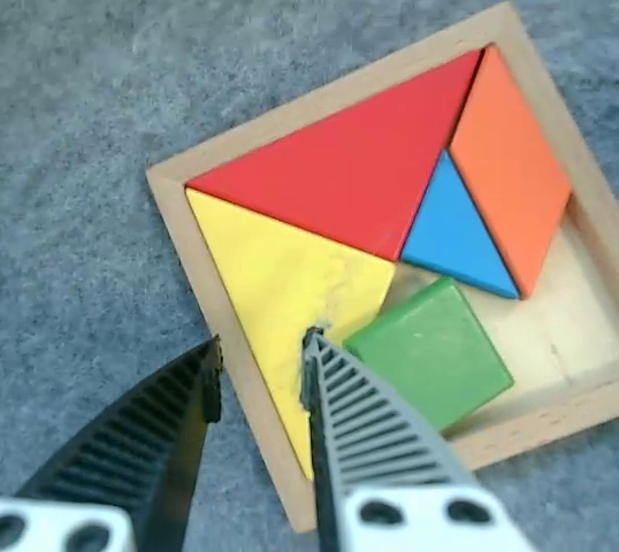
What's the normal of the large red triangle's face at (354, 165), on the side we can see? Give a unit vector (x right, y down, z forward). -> [-0.05, -0.09, -0.99]
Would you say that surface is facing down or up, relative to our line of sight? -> up
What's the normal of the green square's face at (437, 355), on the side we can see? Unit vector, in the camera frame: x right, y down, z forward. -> [-0.03, -0.07, -1.00]
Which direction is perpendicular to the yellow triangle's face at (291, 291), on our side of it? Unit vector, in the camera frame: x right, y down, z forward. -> [-0.05, -0.08, -1.00]
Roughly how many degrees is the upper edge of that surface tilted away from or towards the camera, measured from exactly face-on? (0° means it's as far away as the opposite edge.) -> 3 degrees away
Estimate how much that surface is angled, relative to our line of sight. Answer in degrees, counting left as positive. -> 5
